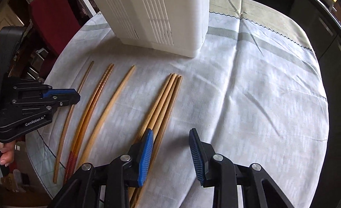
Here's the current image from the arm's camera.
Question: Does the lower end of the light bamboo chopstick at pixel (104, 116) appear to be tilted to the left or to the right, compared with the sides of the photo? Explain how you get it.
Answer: Ends: lower (79, 168); upper (135, 65)
Result: Left.

